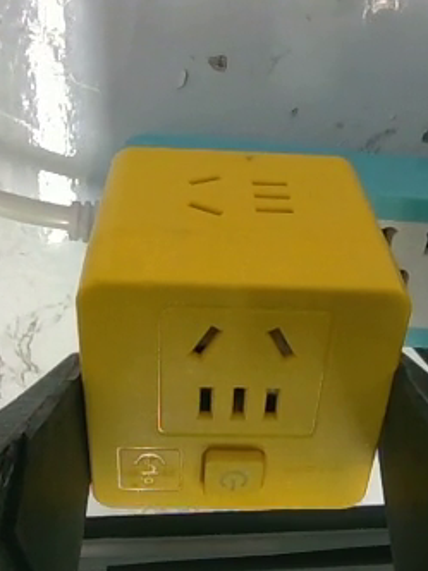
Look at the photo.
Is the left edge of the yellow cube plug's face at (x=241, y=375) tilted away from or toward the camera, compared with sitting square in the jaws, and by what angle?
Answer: 4 deg toward
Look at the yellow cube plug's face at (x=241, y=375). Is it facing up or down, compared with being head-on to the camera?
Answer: down
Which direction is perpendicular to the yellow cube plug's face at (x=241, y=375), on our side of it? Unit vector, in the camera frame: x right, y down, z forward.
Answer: [0.03, 0.50, -0.86]
